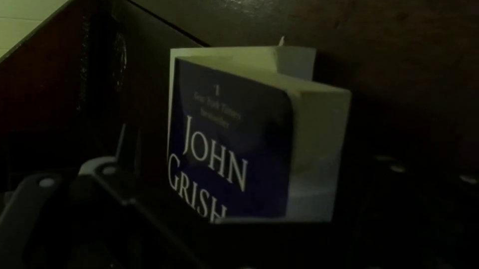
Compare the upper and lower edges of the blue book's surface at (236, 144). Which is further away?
Lower

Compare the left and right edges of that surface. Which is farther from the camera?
Left

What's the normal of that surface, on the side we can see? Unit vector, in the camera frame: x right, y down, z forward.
(-0.80, 0.08, -0.59)

